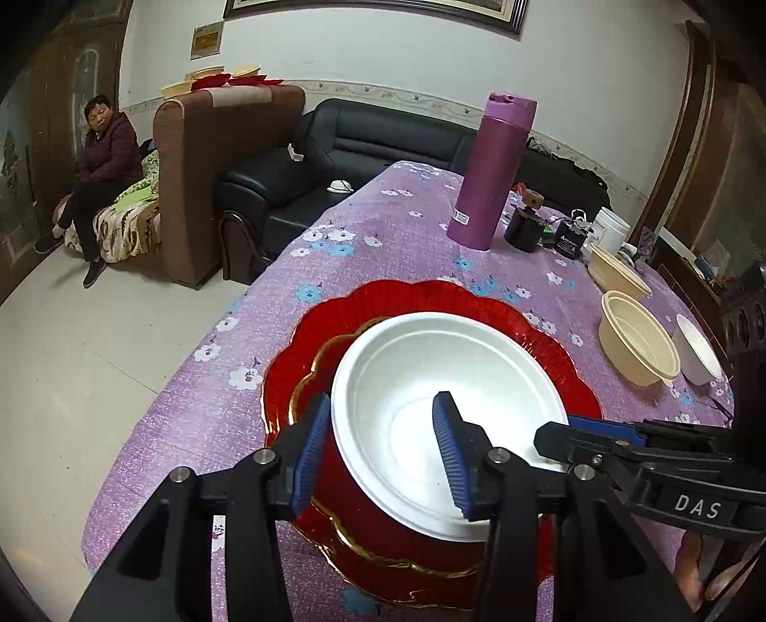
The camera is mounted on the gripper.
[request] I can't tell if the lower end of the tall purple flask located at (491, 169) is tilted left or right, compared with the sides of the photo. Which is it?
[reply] left
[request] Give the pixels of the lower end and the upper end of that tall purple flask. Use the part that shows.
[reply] (466, 247) and (513, 92)
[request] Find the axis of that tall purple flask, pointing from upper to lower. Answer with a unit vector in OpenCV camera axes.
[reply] [-0.20, 0.81, 0.56]
